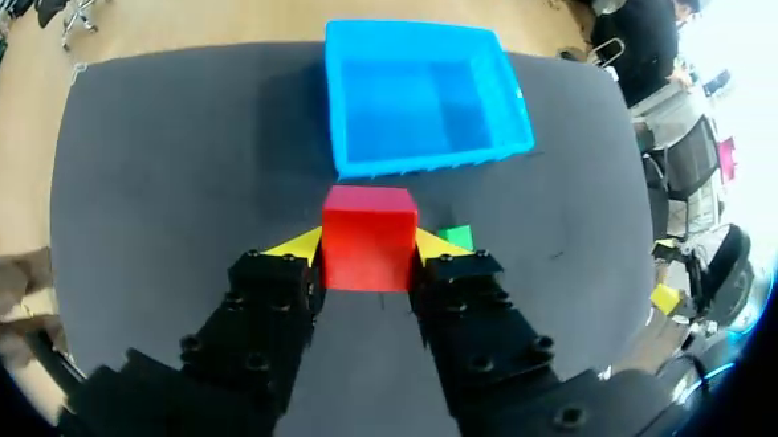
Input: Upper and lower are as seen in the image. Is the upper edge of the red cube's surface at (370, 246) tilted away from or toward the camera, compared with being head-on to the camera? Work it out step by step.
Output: Normal (right, down, forward): [0.10, 0.35, -0.93]
Result: toward the camera
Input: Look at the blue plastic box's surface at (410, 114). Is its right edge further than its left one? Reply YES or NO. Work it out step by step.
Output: Normal (right, down, forward): [0.27, -0.02, -0.96]
Result: YES
